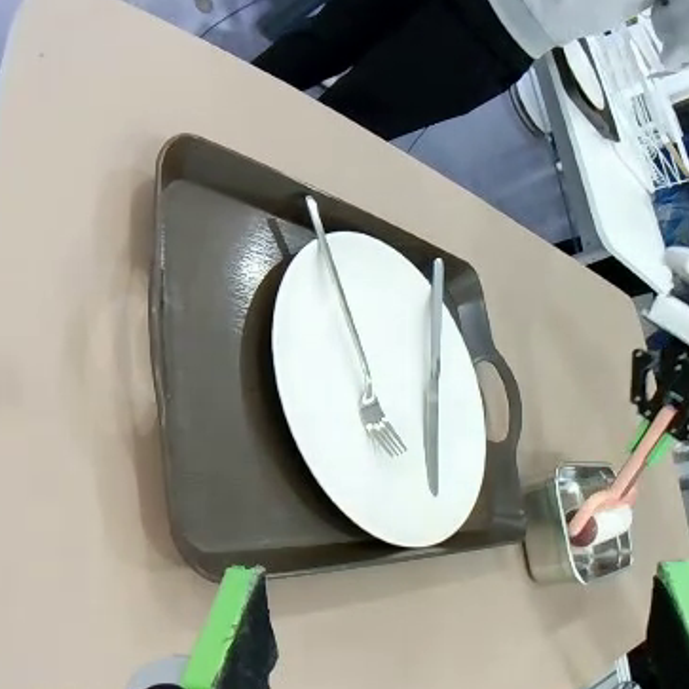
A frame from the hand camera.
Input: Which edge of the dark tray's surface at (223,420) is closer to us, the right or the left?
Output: left
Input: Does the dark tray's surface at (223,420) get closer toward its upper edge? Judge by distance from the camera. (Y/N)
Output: N
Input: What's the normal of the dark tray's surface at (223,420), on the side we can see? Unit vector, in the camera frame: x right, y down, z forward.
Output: x=0.68, y=-0.31, z=-0.67
